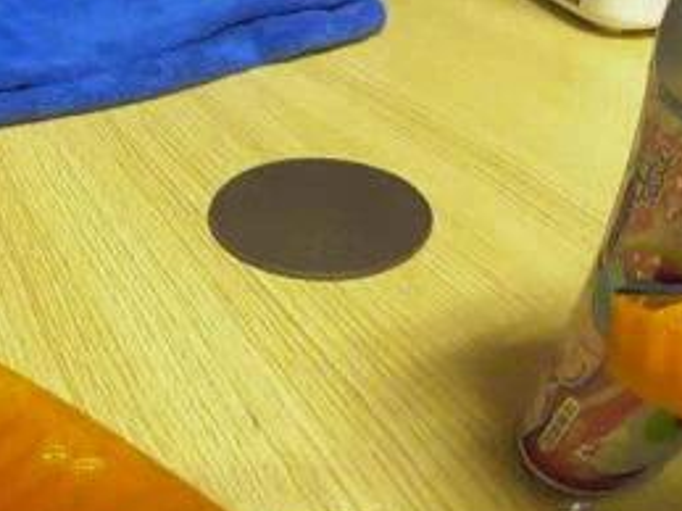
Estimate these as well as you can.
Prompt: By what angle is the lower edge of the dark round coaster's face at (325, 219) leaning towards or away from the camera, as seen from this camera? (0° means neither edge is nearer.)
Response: towards by 54 degrees

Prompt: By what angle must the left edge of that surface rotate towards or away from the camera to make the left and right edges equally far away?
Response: turn it away from the camera by 4 degrees

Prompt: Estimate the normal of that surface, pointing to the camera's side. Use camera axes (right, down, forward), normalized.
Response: (0.07, -0.78, -0.62)

